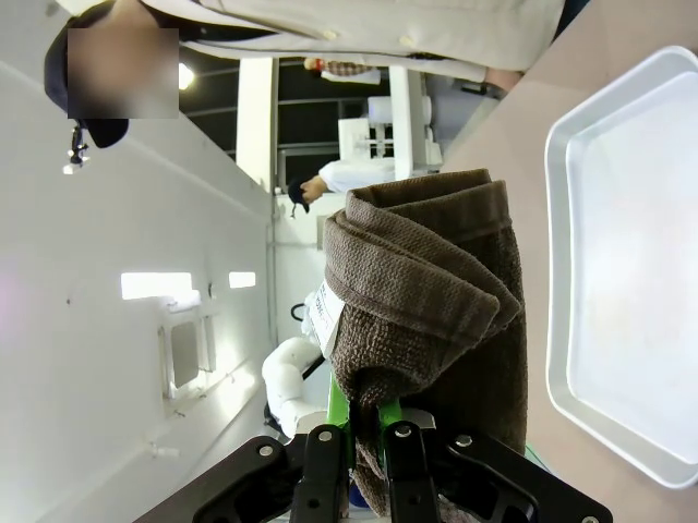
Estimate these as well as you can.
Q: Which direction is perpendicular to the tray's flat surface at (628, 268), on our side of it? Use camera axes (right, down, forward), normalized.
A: x=-1.00, y=0.02, z=0.00
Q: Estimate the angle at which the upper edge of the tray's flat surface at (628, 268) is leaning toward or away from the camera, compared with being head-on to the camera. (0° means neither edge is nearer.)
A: toward by 2 degrees
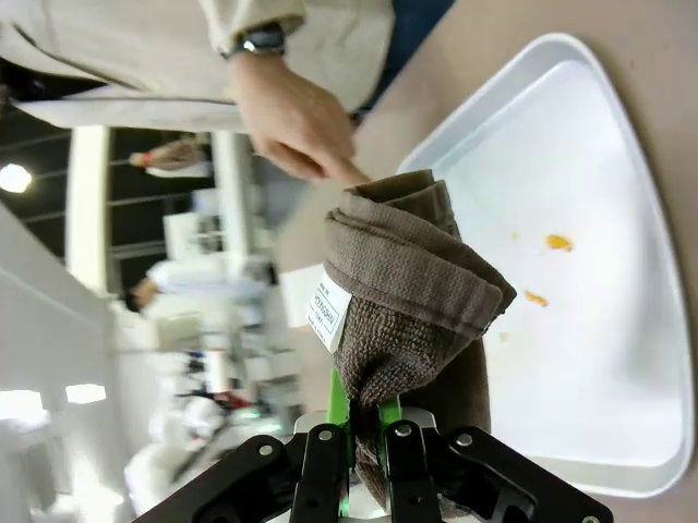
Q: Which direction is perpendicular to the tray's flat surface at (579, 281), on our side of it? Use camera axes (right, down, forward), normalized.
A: x=-0.91, y=0.12, z=-0.40
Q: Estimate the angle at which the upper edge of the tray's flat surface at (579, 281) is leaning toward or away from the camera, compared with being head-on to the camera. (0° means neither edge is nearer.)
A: toward by 10 degrees
